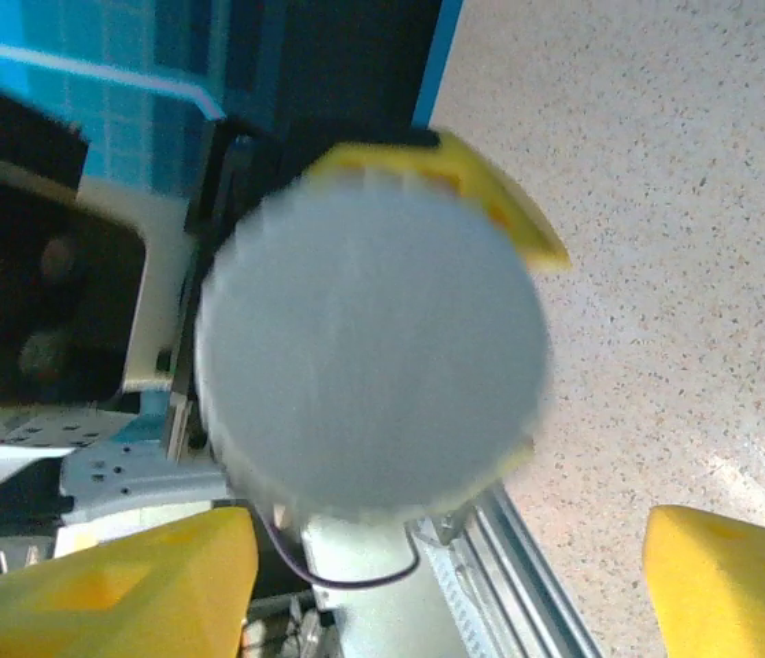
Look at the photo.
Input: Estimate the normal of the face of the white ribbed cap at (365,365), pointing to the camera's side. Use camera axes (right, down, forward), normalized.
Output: (-0.10, -0.07, -0.99)
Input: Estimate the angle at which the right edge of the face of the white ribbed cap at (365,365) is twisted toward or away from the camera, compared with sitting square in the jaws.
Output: Away by 1 degree
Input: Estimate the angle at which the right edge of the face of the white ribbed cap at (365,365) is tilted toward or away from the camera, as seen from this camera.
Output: Toward by 7 degrees
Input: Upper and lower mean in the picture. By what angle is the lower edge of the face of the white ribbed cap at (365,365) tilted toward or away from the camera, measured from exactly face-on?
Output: 0 degrees
